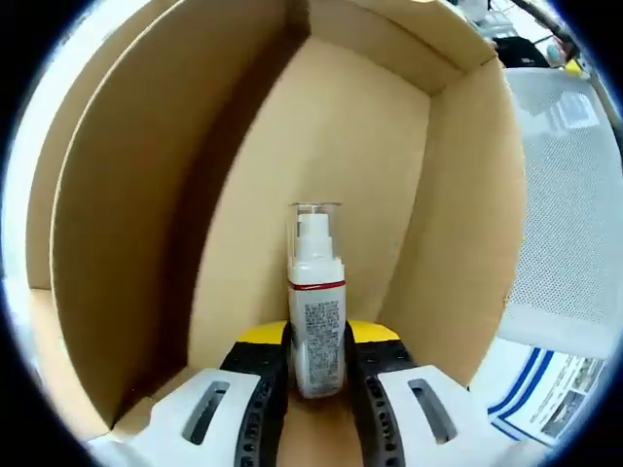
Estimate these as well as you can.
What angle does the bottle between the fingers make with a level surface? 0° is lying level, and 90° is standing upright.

9 degrees.

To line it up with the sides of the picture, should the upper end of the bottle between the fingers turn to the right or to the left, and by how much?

Turn it 2 degrees right.

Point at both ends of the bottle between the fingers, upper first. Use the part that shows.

(312, 203) and (319, 397)

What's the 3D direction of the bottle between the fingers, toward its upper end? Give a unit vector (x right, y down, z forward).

[-0.03, -0.99, 0.10]

